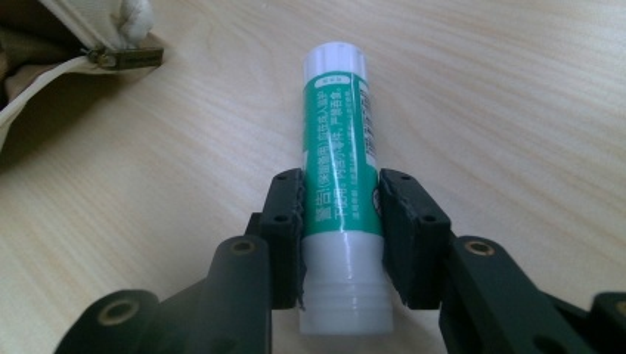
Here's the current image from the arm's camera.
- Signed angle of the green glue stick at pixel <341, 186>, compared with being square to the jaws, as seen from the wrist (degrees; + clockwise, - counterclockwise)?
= -2
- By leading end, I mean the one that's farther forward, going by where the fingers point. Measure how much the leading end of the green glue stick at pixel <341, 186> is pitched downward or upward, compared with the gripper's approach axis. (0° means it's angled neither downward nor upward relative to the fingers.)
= 47° upward
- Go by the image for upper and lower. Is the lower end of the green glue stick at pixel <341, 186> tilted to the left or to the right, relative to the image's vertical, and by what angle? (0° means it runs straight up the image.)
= 4° to the right
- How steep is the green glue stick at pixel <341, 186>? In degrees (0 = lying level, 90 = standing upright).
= 1°
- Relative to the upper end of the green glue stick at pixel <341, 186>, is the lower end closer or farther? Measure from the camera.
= closer
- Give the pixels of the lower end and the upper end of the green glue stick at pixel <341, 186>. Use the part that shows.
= <350, 334> and <332, 42>
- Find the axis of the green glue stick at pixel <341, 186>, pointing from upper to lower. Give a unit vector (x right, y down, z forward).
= [0.02, 0.91, -0.42]
